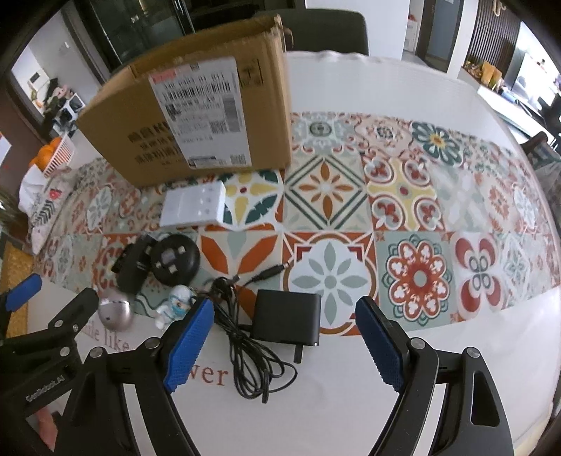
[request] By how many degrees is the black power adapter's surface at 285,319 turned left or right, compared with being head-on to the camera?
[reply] 5° left
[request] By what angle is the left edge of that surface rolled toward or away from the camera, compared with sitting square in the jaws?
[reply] 6° away
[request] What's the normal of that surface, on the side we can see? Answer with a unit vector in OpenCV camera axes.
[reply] [-0.11, -0.45, -0.89]
